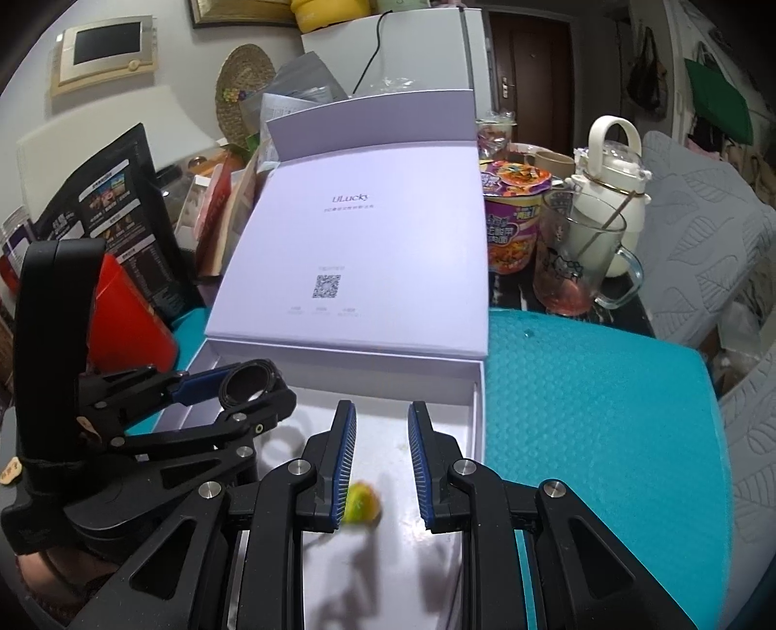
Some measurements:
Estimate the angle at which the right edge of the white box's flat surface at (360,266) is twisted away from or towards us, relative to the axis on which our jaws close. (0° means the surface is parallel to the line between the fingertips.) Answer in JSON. {"direction": "towards", "degrees": 13}
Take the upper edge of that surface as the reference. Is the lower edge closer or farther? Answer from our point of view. closer
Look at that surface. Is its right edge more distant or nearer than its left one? nearer
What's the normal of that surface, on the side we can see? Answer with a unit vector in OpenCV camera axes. [-0.20, -0.41, -0.89]
